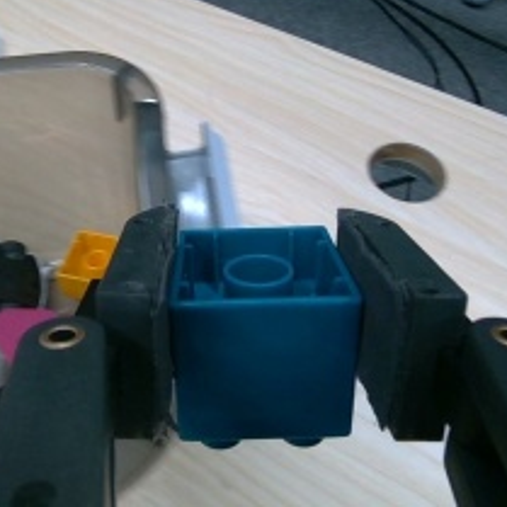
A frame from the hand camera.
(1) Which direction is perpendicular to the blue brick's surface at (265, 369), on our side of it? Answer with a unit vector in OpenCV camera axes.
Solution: x=0.08, y=0.36, z=-0.93
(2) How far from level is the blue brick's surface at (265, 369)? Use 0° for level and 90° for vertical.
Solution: 52°.
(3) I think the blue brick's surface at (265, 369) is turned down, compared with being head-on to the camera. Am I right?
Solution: Yep.
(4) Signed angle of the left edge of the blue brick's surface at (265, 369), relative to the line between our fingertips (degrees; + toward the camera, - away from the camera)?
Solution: 0
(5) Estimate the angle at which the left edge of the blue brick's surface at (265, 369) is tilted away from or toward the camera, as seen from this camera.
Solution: Toward by 7°.
